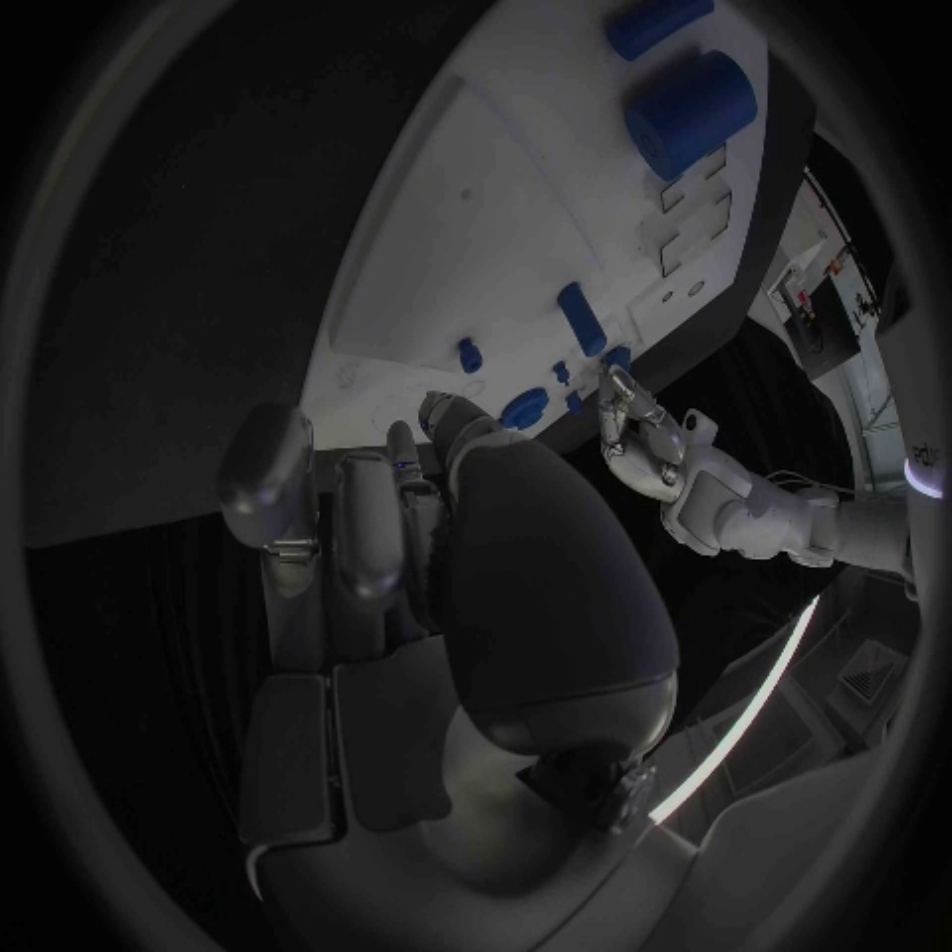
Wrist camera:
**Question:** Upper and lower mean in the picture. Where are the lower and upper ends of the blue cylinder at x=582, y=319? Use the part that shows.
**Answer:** x=599, y=352 and x=565, y=287

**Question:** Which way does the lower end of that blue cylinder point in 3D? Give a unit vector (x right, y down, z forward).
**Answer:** [0.37, 0.91, -0.18]

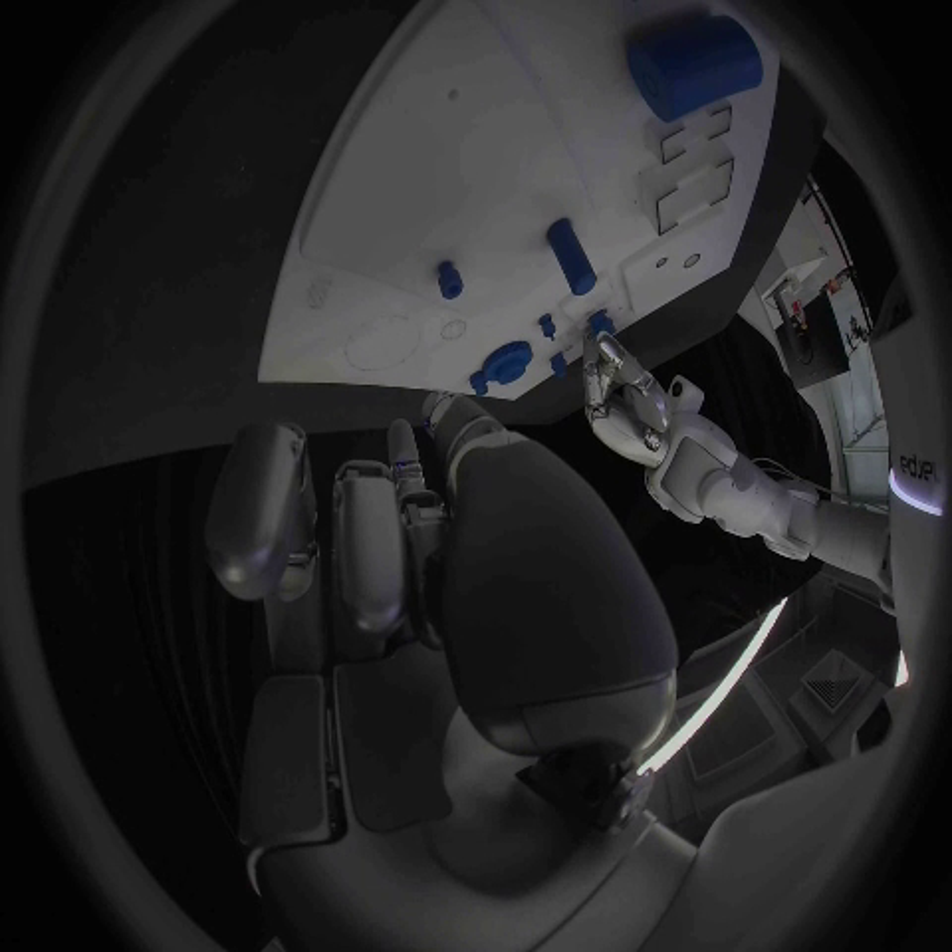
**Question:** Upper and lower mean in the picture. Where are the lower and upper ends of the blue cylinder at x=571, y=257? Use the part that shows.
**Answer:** x=587, y=292 and x=554, y=224

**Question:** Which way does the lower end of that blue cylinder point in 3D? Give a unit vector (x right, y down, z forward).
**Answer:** [0.33, 0.94, -0.06]

